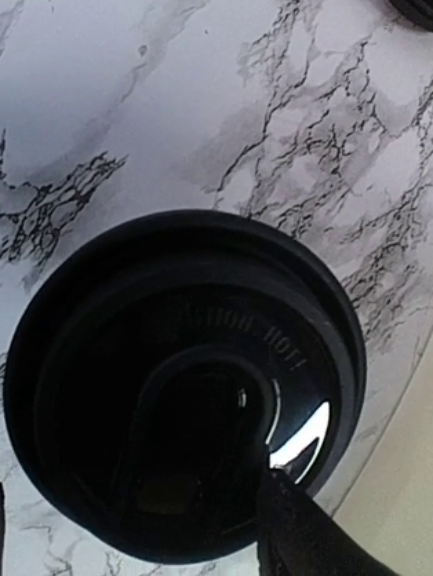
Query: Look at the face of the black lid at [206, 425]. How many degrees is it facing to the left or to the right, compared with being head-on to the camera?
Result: right by 5°
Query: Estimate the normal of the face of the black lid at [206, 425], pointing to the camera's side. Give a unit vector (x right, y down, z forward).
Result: x=0.11, y=0.06, z=-0.99
